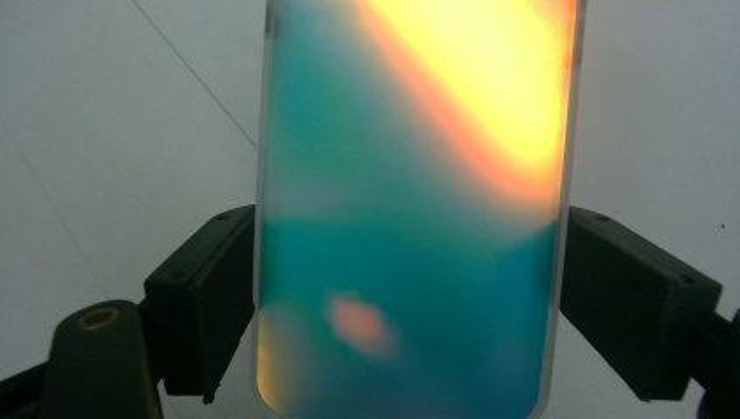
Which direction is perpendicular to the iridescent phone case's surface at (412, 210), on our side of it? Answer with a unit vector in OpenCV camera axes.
[-0.01, 0.10, -1.00]
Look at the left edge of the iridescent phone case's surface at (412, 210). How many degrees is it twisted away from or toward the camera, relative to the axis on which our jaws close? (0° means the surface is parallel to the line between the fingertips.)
Away from the camera by 1 deg
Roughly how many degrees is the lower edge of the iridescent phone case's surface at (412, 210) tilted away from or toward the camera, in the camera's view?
Away from the camera by 6 deg
